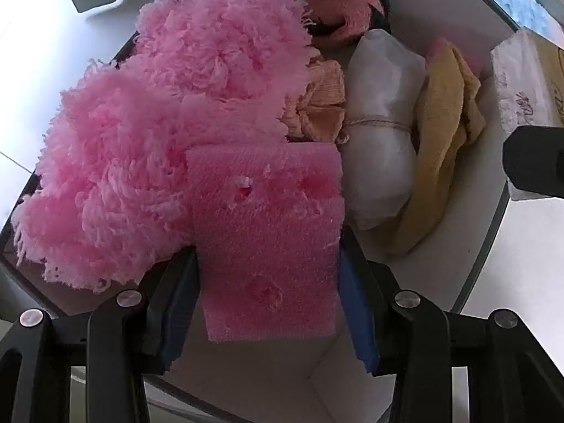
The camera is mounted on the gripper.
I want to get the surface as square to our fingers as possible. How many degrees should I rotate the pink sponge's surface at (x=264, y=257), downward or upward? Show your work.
Normal (right, down, forward): [0.09, 0.27, -0.96]
Fingers: [-0.05, -0.44, 0.90]
Result: Turn it down by 10 degrees
